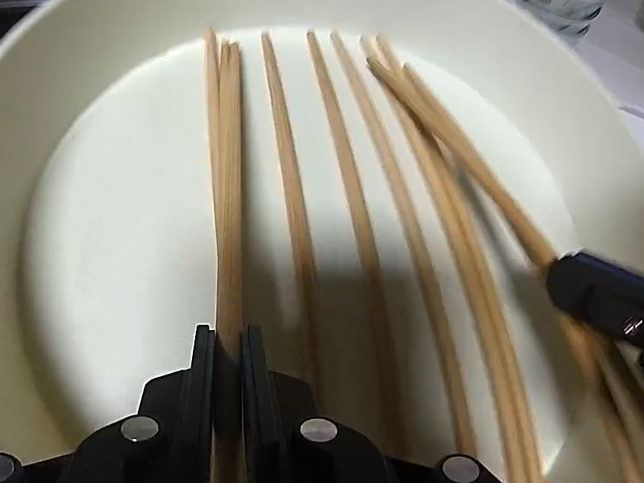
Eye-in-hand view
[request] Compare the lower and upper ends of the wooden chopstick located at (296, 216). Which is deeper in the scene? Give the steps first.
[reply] Ends: lower (317, 402); upper (267, 31)
Axis, upper to lower (right, down, forward): (0.14, 0.91, -0.40)
Result: upper
